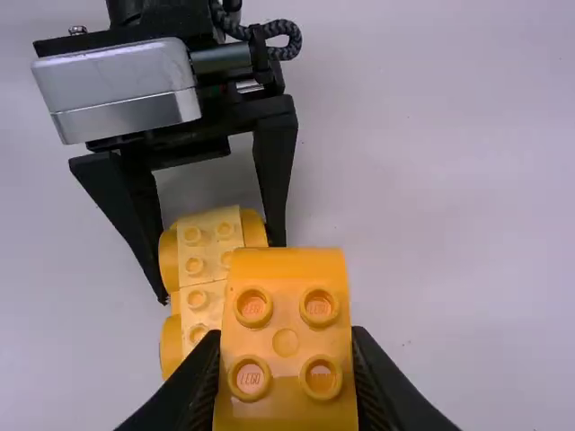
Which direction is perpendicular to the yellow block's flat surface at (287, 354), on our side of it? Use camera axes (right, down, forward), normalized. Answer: x=0.00, y=-0.48, z=-0.88
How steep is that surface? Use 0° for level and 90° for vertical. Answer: 2 degrees
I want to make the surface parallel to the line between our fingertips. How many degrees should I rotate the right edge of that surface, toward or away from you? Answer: turn it toward me by 1 degree
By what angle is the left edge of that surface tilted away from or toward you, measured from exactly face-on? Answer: 0 degrees
